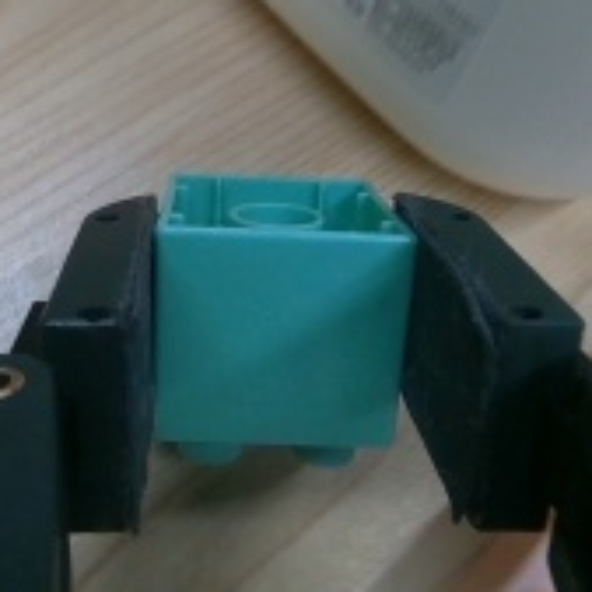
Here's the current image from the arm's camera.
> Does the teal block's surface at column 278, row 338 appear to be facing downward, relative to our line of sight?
yes
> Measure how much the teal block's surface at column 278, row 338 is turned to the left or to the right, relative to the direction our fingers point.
0 degrees
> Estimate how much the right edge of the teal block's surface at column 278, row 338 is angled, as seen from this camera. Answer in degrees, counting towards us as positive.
-6
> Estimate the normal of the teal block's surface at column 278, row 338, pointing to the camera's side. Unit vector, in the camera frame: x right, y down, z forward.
[0.13, 0.24, -0.96]
